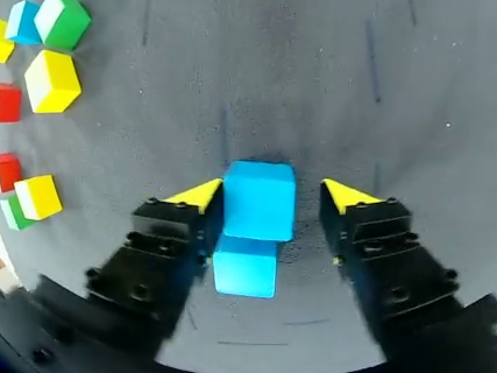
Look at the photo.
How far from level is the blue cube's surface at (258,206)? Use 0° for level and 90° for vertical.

3°.

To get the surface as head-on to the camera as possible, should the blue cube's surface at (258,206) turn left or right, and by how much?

Turn it 8° right.

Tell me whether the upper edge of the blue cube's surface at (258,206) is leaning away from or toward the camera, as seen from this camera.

Toward the camera.

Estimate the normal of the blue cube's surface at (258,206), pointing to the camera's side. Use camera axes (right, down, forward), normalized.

[-0.17, 0.28, -0.95]

